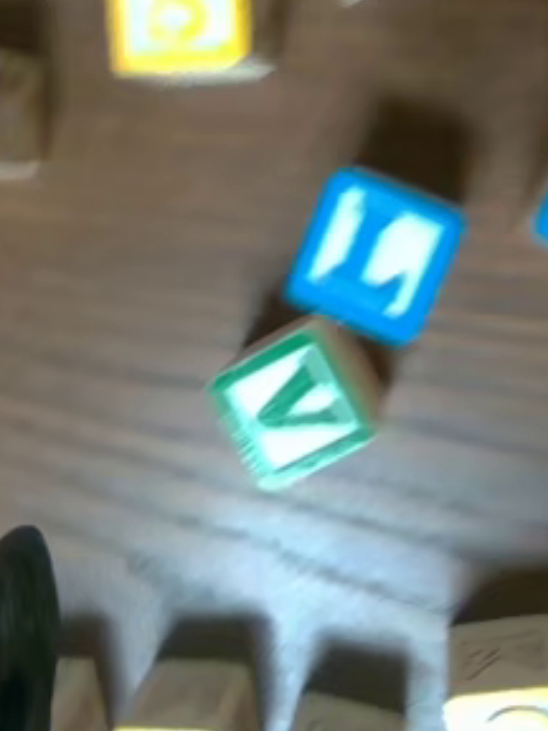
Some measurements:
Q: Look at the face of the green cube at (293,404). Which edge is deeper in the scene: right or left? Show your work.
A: Normal (right, down, forward): (-0.20, 0.24, -0.95)
Result: Left
